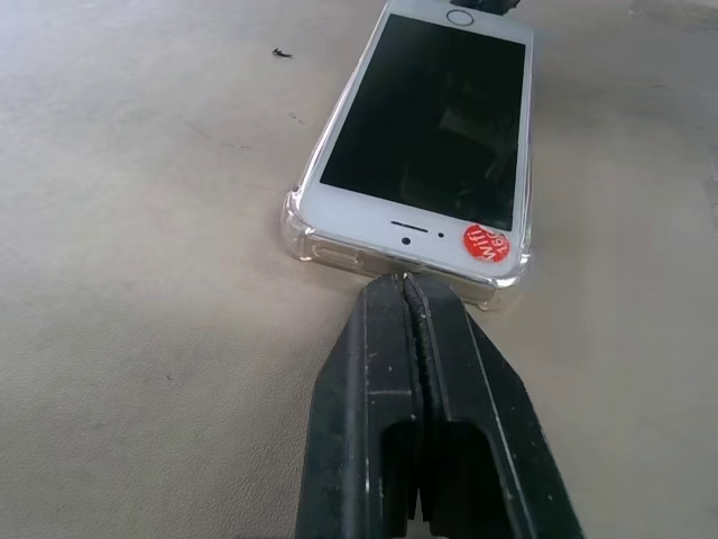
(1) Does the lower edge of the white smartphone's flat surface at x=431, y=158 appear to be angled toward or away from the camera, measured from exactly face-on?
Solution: Toward.
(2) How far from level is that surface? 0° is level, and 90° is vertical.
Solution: 6°.
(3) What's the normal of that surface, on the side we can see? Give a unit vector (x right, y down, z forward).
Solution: (0.10, -0.50, -0.86)
